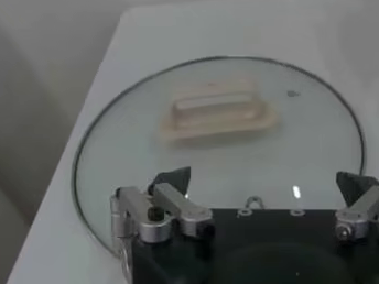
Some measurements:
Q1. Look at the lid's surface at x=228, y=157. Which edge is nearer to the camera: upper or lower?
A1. lower

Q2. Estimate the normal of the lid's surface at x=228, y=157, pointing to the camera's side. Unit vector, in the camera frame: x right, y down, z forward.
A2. (-0.15, -0.67, -0.73)

